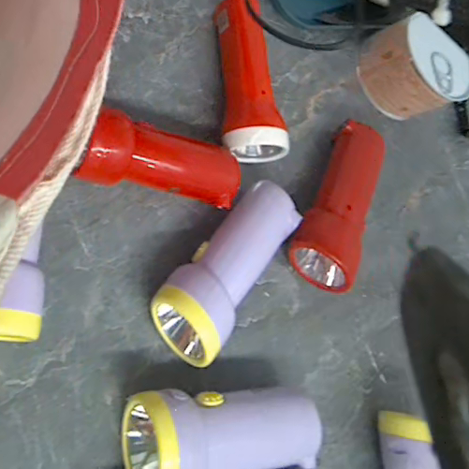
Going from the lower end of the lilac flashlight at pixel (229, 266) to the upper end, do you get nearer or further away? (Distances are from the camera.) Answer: Further away.
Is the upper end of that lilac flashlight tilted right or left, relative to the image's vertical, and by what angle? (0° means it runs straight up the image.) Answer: 35° right.
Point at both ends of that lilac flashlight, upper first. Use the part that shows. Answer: (282, 189) and (171, 349)
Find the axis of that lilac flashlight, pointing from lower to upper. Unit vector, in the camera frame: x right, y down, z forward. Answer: (0.52, -0.62, 0.59)
